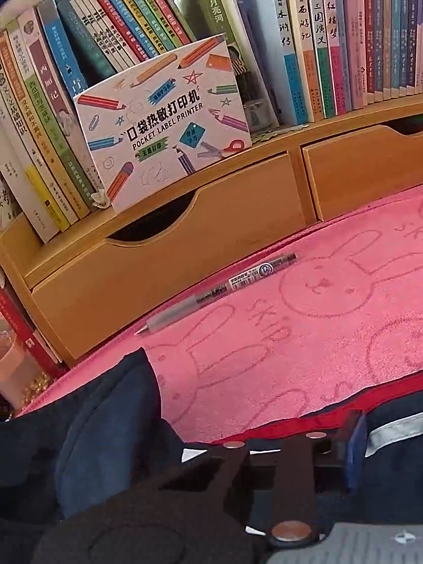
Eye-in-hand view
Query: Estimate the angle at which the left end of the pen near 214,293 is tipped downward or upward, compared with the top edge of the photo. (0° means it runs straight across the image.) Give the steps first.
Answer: Ends: left 136,334; right 295,255
Result: 26 deg down
